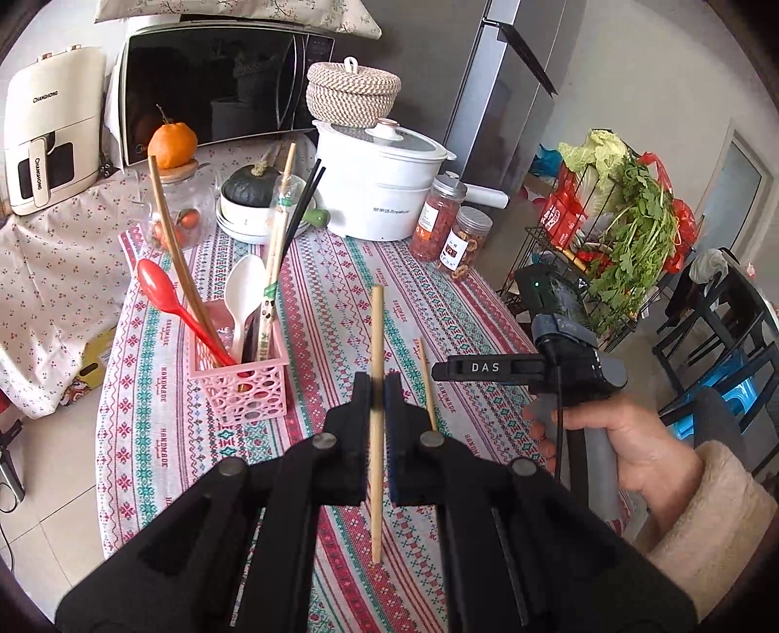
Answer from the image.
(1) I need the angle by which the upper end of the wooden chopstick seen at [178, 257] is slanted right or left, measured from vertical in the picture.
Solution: Left by 20°
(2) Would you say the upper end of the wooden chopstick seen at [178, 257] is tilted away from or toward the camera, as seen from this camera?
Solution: Toward
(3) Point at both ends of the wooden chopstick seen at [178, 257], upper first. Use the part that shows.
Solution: [149, 155] and [221, 355]
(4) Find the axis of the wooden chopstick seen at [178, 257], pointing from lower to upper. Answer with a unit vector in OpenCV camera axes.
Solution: (-0.06, -0.80, -0.59)
